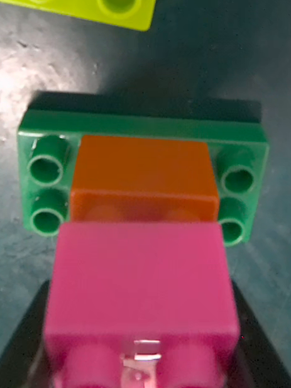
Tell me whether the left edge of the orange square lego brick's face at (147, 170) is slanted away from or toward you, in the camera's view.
Toward.
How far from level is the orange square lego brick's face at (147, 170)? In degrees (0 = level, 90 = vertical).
88 degrees.
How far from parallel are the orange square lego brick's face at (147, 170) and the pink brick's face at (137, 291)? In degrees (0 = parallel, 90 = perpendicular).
11 degrees.
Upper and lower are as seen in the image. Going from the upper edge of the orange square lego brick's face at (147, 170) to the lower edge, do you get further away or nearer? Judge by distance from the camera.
Nearer.
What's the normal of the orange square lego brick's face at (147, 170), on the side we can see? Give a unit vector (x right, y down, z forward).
x=0.09, y=-0.78, z=-0.62
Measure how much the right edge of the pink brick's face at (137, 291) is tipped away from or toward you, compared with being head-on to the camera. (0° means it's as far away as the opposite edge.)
6 degrees away.
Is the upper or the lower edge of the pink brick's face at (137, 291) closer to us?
Lower.
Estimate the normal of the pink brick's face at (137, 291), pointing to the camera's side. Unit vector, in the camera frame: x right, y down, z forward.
x=0.10, y=-0.65, z=-0.76
